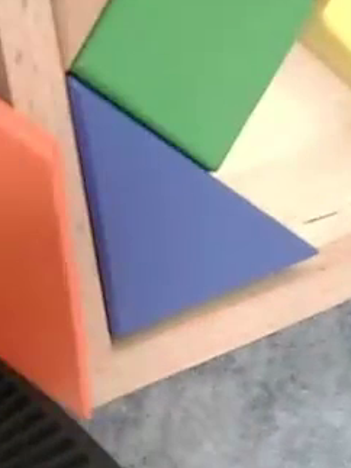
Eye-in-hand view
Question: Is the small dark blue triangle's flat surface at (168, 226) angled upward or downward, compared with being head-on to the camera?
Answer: Downward

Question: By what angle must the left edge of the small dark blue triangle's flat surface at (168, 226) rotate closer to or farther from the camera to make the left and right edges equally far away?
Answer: Turn it farther from the camera by 40 degrees

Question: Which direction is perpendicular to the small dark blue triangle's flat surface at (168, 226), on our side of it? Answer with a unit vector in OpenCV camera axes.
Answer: [0.63, 0.25, -0.73]

